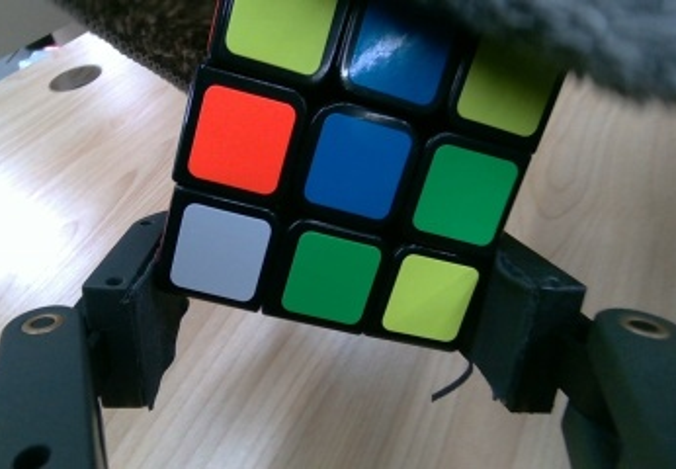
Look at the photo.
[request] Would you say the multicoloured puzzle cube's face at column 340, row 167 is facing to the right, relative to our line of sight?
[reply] Yep.
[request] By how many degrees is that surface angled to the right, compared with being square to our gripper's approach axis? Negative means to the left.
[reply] 1
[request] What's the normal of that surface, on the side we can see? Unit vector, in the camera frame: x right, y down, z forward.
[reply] (0.17, 0.28, -0.95)
